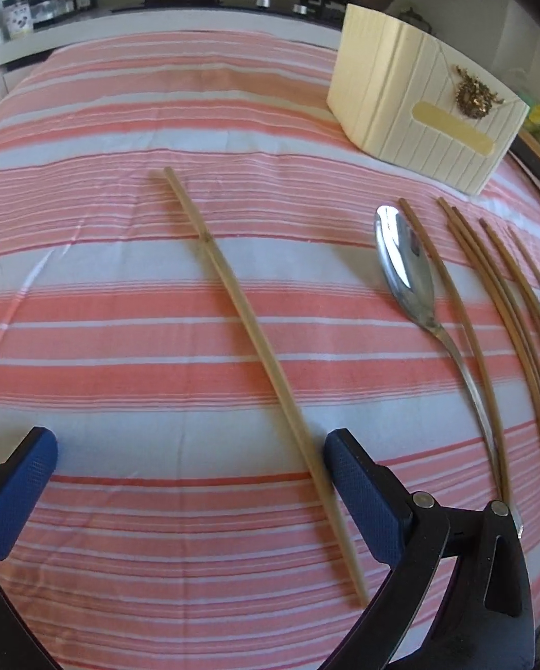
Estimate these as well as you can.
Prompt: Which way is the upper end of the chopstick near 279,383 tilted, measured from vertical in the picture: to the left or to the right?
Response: To the left

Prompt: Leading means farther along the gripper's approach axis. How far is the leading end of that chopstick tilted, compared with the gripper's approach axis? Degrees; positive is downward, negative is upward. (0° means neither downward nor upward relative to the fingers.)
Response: -50

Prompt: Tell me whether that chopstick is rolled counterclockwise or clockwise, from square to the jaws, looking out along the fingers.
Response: Counterclockwise

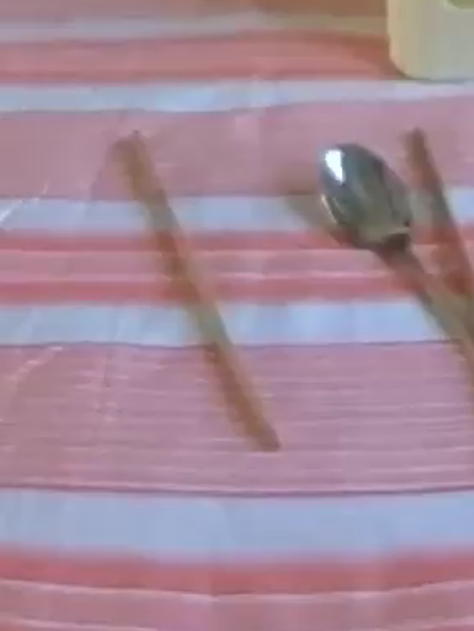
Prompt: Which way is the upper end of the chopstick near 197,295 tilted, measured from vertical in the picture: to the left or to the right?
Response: To the left

